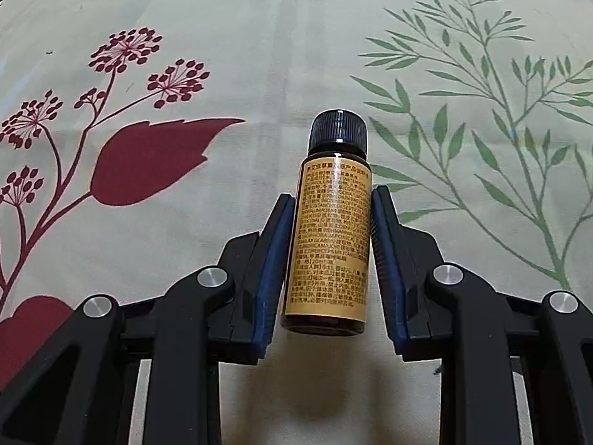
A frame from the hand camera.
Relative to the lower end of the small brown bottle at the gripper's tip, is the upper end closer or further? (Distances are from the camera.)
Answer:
further
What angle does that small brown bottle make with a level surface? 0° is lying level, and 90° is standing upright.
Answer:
4°
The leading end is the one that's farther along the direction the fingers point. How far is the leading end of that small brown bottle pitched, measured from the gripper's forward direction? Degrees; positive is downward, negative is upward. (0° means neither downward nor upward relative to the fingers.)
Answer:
-35
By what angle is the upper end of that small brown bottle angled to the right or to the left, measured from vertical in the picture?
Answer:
5° right
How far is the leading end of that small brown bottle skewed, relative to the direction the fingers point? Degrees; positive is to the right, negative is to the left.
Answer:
6
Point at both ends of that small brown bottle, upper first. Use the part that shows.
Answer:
(342, 110) and (321, 335)
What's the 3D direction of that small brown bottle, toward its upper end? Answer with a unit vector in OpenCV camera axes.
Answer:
x=0.13, y=-0.92, z=0.38
